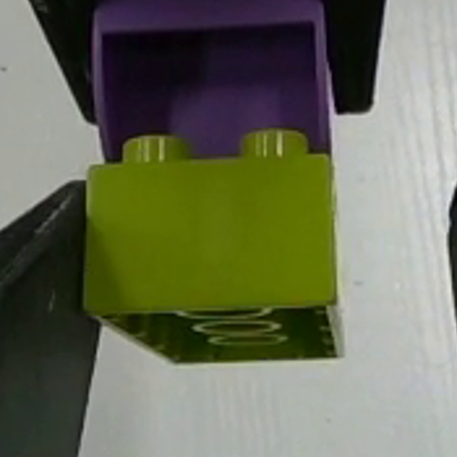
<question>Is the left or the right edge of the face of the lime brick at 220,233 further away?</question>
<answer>left</answer>
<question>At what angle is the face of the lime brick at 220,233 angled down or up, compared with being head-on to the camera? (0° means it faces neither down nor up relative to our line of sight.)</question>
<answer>up by 9 degrees</answer>
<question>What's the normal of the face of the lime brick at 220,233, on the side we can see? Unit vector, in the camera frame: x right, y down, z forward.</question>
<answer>x=-0.15, y=-0.16, z=-0.98</answer>
